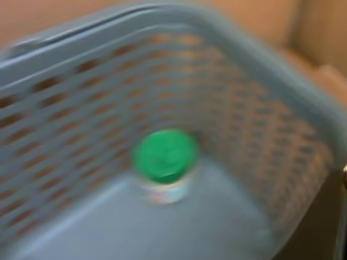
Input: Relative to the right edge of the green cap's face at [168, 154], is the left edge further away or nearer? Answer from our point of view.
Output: Further away.
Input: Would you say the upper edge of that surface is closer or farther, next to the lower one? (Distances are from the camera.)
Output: Farther.
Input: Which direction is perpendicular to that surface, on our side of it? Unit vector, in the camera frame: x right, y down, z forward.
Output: (-0.14, -0.48, -0.86)
